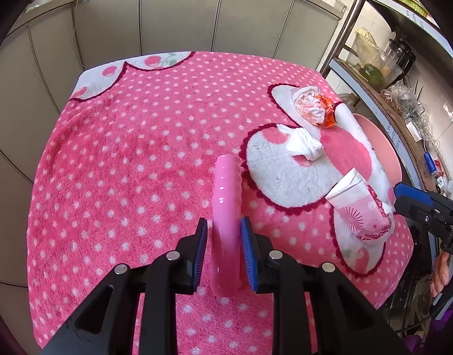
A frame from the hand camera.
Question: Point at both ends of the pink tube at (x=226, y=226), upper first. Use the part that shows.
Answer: (x=228, y=154) and (x=224, y=297)

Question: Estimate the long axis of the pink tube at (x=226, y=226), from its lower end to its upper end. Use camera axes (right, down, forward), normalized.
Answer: (0.02, -0.88, 0.47)

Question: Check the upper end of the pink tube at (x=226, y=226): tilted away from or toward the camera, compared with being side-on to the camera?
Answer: Away from the camera.

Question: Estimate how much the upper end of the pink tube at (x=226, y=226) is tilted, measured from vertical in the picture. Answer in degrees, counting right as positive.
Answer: 2

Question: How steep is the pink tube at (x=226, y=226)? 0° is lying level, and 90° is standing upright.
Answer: 1 deg.

